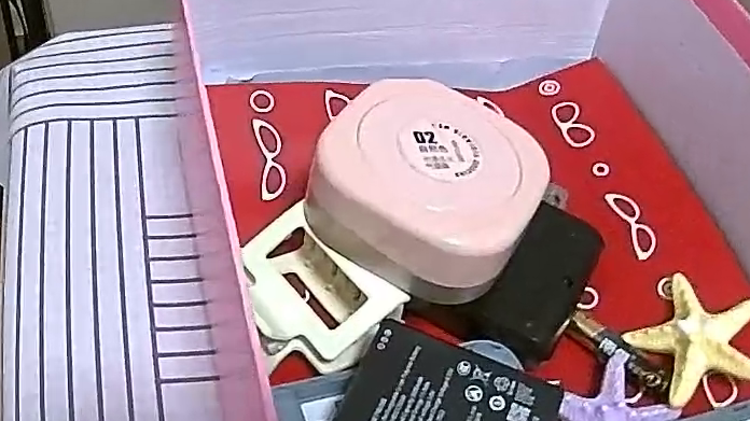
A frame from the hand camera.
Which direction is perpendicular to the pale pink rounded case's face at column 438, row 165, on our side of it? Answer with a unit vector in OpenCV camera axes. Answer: [0.22, -0.64, -0.74]
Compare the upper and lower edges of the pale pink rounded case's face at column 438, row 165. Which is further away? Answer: Upper
